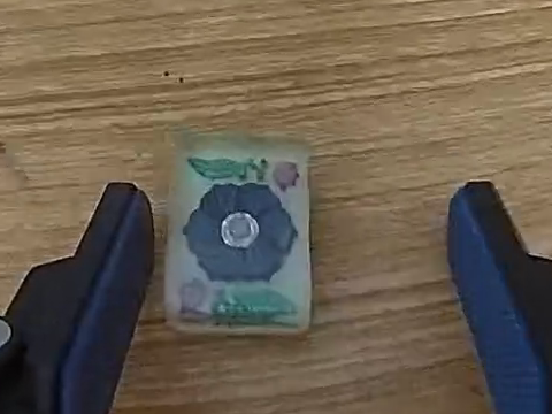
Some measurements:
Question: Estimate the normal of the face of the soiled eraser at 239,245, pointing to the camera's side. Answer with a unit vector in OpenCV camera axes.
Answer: (0.08, -0.21, -0.97)

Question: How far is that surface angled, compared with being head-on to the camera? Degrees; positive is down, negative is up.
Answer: -9

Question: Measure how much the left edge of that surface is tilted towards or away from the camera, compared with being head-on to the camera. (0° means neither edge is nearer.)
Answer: Towards the camera by 2 degrees

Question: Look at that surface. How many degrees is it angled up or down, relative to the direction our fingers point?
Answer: Up by 43 degrees

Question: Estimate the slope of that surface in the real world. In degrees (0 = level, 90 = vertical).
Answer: 10 degrees

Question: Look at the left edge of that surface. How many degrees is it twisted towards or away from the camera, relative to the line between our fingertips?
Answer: Towards the camera by 6 degrees

